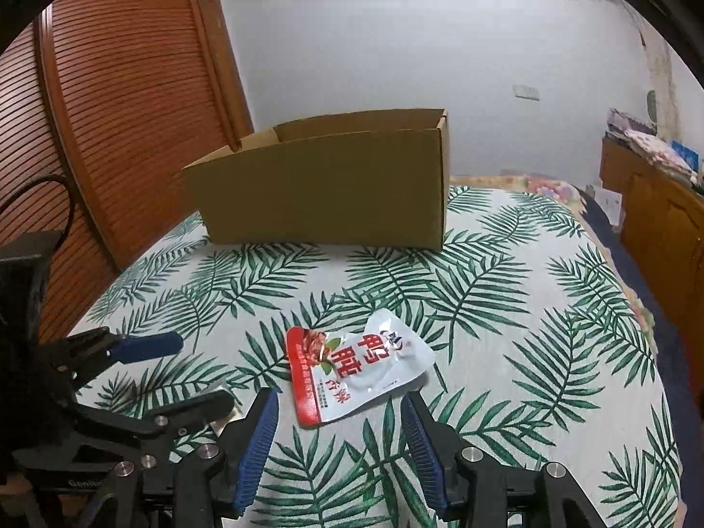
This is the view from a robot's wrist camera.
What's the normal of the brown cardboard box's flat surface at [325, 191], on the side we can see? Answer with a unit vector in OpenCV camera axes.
x=-0.29, y=0.61, z=-0.74
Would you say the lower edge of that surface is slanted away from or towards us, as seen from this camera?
Away.
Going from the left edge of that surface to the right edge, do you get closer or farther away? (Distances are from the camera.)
Closer.
